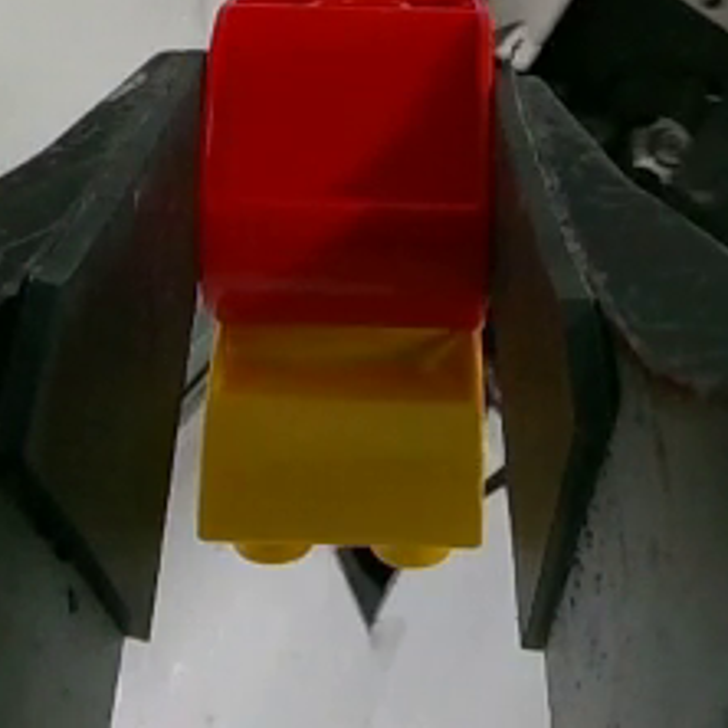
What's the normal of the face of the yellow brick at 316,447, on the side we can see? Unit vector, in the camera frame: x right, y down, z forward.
[-0.05, 0.10, -0.99]
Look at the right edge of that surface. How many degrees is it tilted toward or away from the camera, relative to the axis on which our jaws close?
1 degree toward the camera
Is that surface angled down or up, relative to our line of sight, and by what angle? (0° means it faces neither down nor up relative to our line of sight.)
9 degrees down
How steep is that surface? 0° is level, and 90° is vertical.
57 degrees
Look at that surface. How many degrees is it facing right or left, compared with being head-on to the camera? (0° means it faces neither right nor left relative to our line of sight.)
5 degrees left
